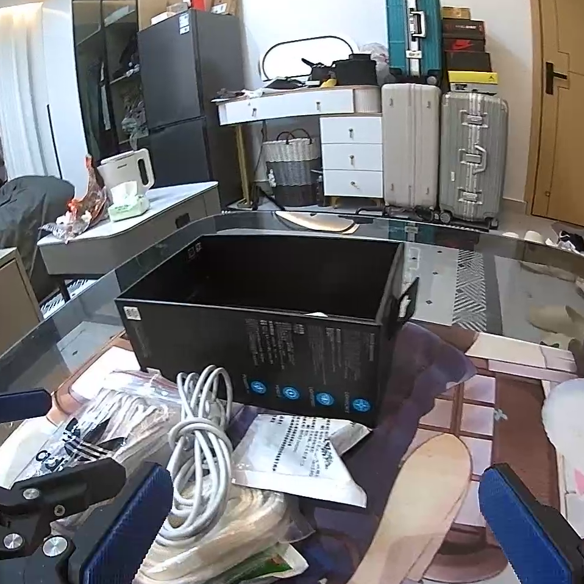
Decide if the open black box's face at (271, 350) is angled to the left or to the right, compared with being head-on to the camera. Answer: left
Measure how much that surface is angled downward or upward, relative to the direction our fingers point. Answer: down by 23 deg
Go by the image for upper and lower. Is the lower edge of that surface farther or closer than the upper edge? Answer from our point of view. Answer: farther
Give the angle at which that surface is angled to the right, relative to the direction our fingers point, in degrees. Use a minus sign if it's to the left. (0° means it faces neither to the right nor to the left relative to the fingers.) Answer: -17
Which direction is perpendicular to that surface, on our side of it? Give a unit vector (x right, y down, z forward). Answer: [-0.34, 0.44, -0.83]
